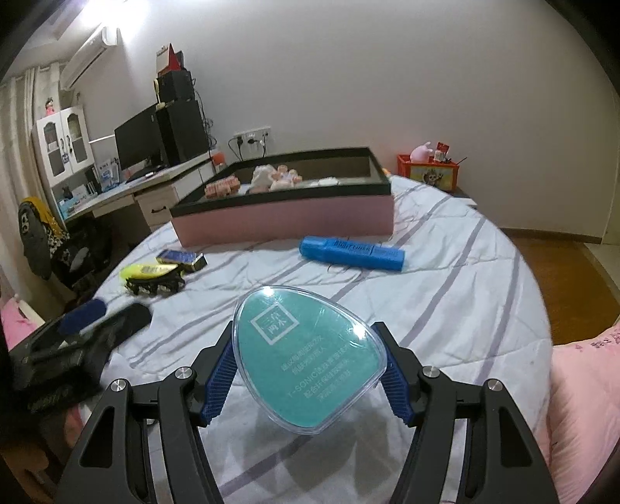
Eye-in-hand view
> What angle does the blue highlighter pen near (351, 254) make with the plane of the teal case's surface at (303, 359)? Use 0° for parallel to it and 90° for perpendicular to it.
7°.
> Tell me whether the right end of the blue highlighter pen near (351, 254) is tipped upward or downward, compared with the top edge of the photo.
Down.
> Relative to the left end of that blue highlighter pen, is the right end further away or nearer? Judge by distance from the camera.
Nearer.
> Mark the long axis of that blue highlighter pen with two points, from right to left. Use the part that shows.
(403, 262) and (299, 246)
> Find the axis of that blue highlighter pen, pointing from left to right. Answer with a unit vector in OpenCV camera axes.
x=0.90, y=0.13, z=-0.42
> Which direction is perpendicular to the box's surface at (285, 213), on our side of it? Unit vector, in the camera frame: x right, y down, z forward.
x=-0.14, y=0.51, z=-0.85
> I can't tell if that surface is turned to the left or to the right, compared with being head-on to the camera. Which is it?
Left.
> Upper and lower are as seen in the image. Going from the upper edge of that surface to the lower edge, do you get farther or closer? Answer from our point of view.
Farther.
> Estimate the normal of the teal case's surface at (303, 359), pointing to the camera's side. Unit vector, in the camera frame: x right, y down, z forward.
x=-0.08, y=-0.73, z=-0.68
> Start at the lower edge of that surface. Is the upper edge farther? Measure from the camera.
Yes.
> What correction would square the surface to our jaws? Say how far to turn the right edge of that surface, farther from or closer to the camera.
Turn it 6° farther from the camera.
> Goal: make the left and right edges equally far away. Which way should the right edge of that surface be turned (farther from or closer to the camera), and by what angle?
Turn it 6° farther from the camera.
